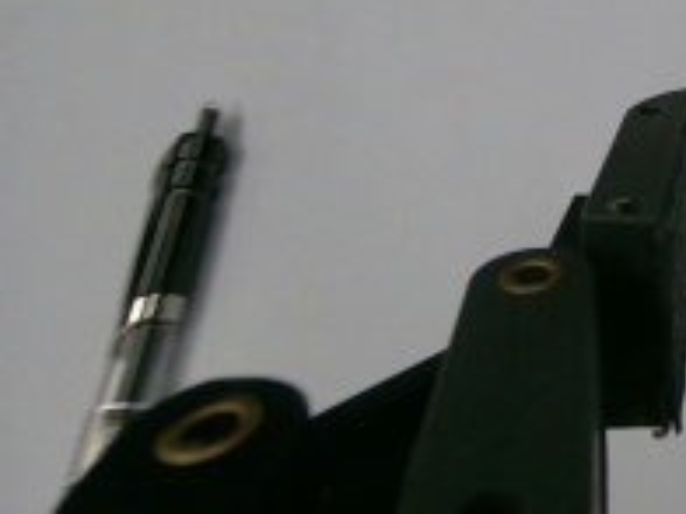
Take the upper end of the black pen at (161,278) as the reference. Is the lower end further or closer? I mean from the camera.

Closer

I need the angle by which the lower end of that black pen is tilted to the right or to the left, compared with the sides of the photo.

Left by 16°

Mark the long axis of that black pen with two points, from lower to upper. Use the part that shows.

(102,475) and (210,107)

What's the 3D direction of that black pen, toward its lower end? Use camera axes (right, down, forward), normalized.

[-0.10, 0.95, -0.31]

